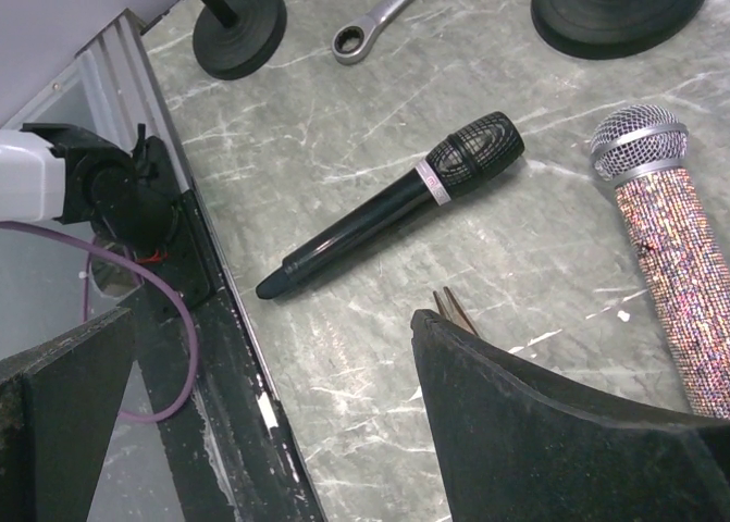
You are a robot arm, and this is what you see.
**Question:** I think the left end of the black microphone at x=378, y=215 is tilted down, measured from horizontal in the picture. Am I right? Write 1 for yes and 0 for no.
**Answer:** 1

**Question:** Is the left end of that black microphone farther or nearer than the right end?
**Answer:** Farther.

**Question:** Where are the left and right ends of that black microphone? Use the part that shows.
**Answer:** x=254, y=290 and x=517, y=131

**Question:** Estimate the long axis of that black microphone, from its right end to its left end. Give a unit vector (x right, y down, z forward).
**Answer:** x=-0.84, y=0.49, z=0.22

